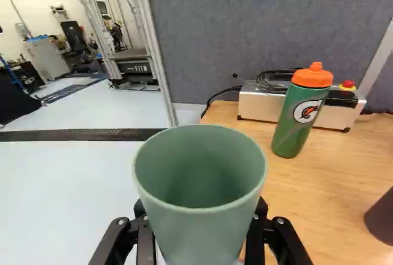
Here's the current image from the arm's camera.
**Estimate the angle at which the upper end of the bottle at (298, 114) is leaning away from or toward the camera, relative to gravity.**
0 deg

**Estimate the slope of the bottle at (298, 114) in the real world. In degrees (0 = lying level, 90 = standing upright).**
90 deg

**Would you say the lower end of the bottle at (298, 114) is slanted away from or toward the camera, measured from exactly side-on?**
away

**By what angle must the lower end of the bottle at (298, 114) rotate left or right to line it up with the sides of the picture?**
turn it right by 21 deg

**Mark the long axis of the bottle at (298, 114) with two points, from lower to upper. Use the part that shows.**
(282, 157) and (318, 62)

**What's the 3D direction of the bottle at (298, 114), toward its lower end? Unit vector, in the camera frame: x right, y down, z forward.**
x=0.11, y=0.83, z=0.55

